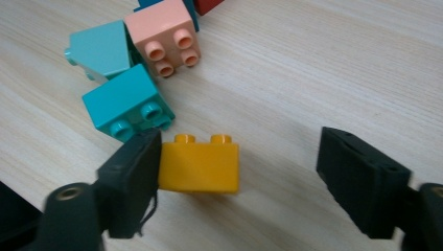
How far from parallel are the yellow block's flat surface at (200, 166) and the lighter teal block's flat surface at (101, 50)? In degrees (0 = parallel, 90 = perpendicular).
3 degrees.

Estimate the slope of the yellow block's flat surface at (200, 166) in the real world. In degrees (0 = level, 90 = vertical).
3 degrees.

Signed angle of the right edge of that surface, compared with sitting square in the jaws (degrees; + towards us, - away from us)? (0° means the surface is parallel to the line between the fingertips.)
3

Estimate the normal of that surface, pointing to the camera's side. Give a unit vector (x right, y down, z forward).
[-0.05, -0.27, -0.96]

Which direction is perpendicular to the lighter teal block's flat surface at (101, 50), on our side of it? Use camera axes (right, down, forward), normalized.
[-0.07, -0.32, -0.95]

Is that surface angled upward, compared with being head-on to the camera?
Yes.

